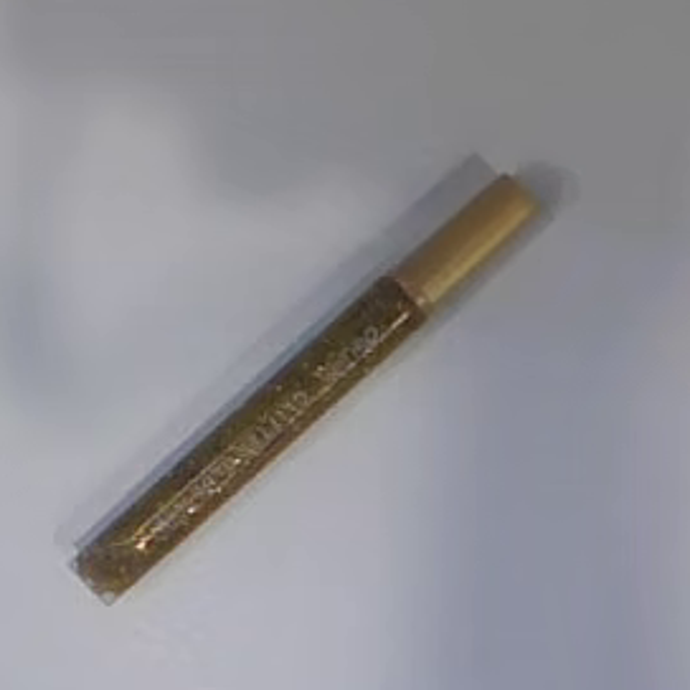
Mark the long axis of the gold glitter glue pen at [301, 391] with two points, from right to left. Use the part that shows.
[525, 188] and [88, 584]
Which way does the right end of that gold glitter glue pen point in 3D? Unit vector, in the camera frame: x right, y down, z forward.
(0.74, -0.67, -0.03)
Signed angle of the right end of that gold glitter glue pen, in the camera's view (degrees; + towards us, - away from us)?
5
